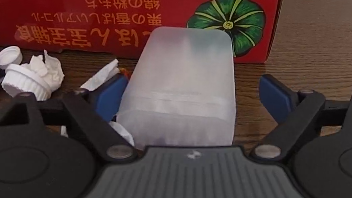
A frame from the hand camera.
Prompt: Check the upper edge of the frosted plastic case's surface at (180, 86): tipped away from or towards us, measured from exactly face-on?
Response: Away

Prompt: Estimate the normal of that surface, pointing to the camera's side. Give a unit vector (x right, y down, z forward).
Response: [0.02, -0.71, -0.71]

